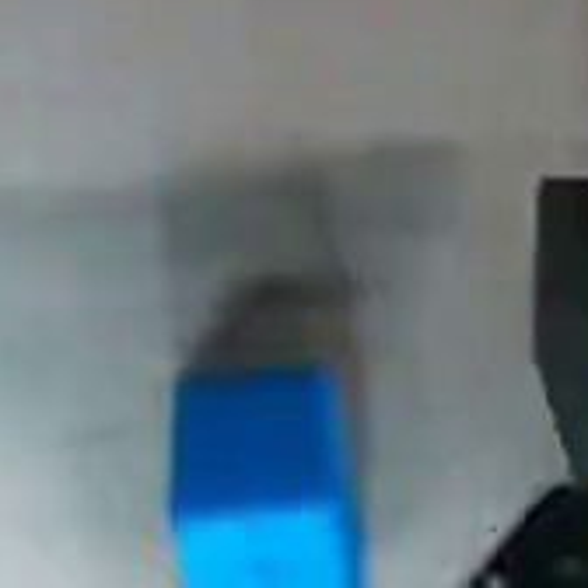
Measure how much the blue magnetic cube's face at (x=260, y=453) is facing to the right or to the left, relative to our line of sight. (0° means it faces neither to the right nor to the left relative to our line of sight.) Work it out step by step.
Normal (right, down, forward): x=-0.09, y=-0.74, z=-0.66
Result: left by 8°
